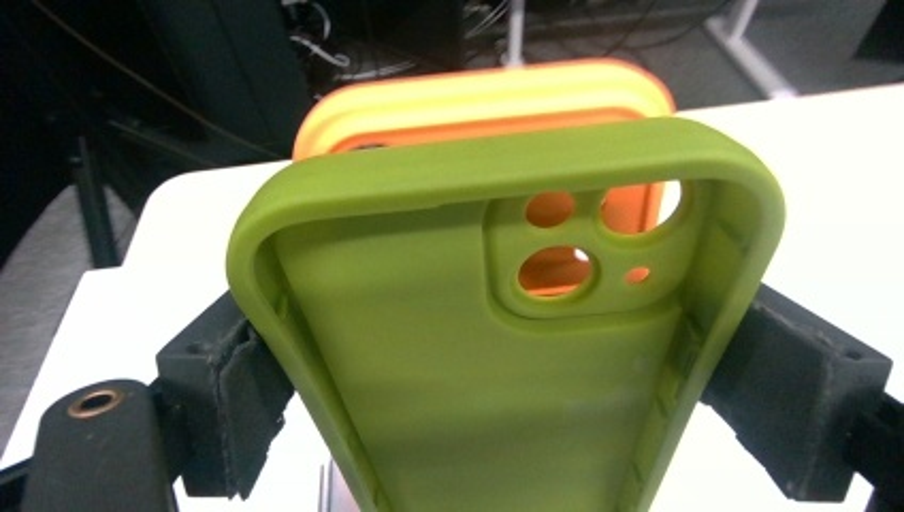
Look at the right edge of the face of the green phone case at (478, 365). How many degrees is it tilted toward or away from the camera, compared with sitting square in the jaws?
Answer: away from the camera by 3 degrees
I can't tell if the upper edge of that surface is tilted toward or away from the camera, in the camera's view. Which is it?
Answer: toward the camera
